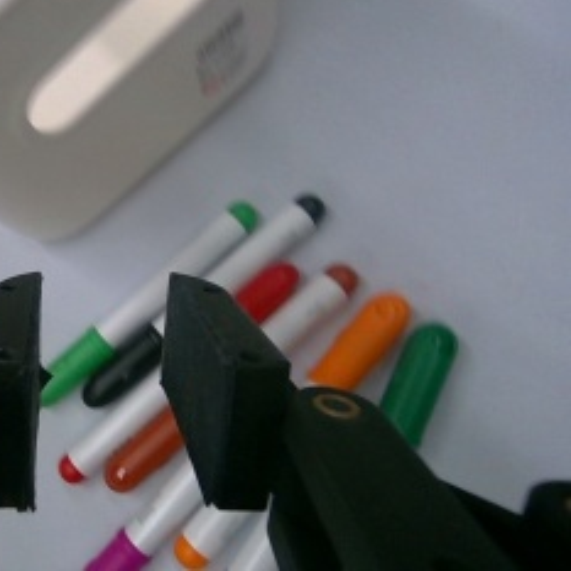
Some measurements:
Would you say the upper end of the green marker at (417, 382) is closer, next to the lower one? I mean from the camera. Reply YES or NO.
NO
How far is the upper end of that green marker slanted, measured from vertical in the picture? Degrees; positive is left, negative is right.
-22
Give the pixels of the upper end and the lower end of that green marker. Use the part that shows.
(440, 324) and (395, 439)
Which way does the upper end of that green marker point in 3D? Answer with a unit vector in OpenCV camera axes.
[0.36, -0.90, 0.26]
